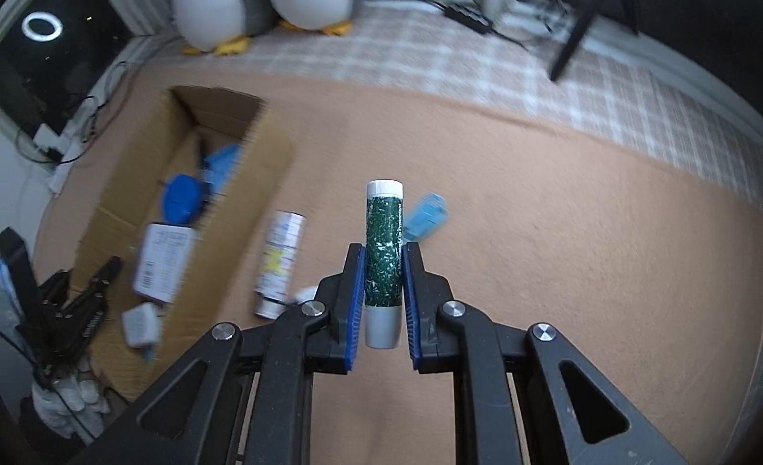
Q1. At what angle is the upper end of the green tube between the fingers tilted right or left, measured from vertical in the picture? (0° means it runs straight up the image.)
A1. Right by 2 degrees

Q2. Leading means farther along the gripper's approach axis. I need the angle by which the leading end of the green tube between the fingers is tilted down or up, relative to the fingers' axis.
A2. Up by 60 degrees

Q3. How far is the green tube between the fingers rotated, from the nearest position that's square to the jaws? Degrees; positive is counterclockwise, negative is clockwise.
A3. -3

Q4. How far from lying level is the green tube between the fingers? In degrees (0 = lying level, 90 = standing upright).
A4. 11 degrees

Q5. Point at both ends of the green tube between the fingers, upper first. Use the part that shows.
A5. (388, 179) and (381, 349)

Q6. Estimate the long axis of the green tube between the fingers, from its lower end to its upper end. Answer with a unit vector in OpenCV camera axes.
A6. x=0.04, y=-1.00, z=0.08

